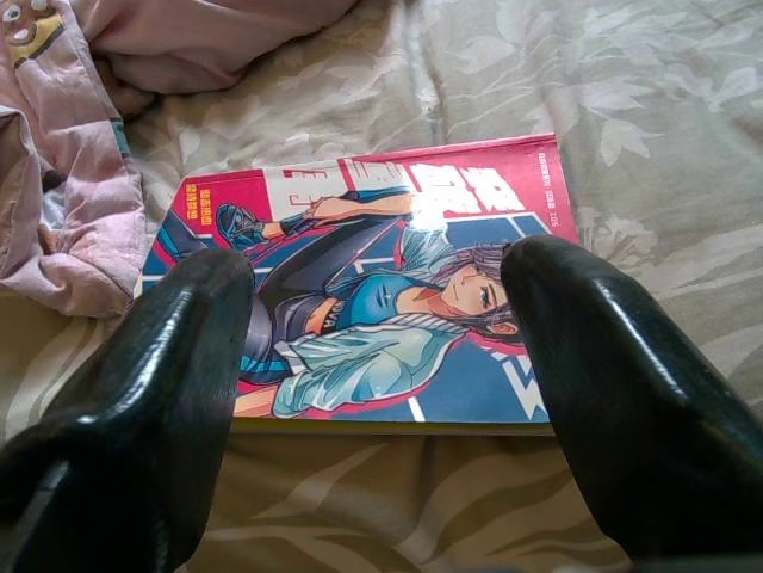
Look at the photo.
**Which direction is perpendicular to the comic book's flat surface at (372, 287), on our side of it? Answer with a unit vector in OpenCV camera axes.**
(-0.19, -0.61, -0.77)

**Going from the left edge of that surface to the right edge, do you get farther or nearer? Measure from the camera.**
nearer

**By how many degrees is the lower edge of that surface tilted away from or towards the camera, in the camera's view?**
38° towards the camera

